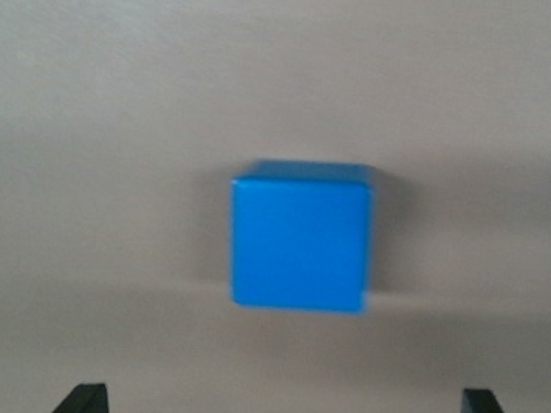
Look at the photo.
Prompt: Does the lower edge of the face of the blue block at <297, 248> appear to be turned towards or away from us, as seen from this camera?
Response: Away

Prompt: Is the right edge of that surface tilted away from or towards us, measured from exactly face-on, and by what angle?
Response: 6 deg towards

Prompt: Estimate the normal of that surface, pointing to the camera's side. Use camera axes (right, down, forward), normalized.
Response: (-0.13, 0.21, -0.97)

